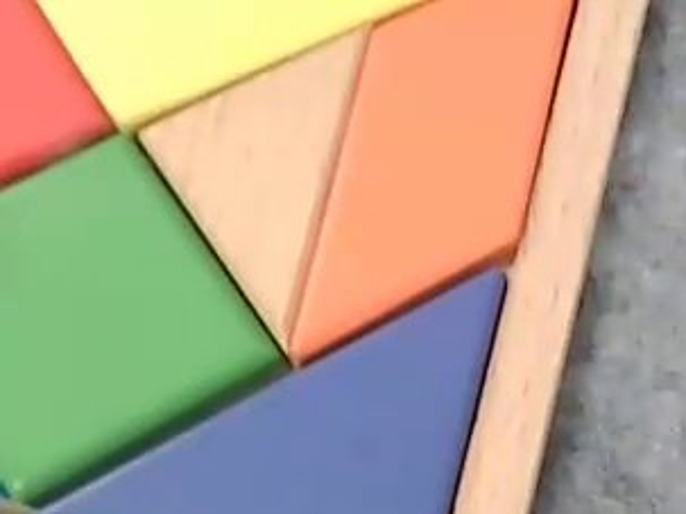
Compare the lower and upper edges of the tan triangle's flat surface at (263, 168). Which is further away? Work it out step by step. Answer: Normal (right, down, forward): (-0.13, -0.42, -0.90)
Result: upper
